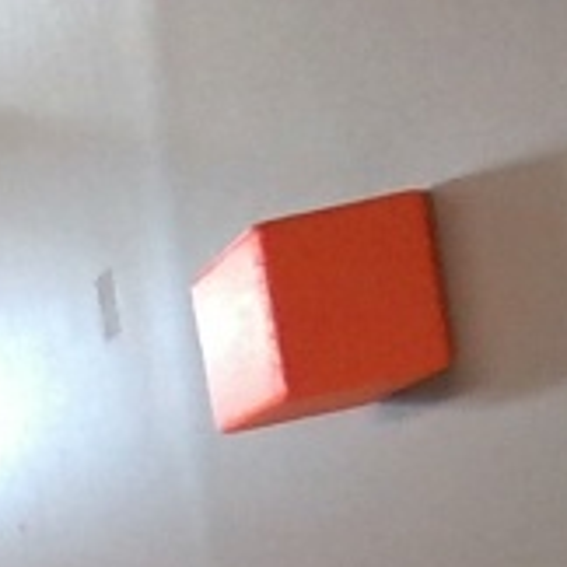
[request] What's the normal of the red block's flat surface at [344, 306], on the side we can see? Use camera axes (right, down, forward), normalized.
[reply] [0.27, -0.18, -0.94]
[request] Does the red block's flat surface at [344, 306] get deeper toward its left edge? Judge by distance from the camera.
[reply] nope
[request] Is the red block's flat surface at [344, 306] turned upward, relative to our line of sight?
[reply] yep
